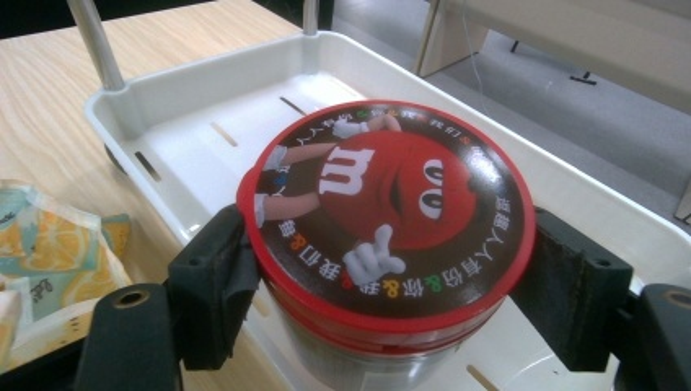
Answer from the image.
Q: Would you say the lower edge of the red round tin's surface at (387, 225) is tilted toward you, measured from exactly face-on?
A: yes
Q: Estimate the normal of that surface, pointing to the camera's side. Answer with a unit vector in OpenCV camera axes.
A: x=0.00, y=-0.59, z=-0.80
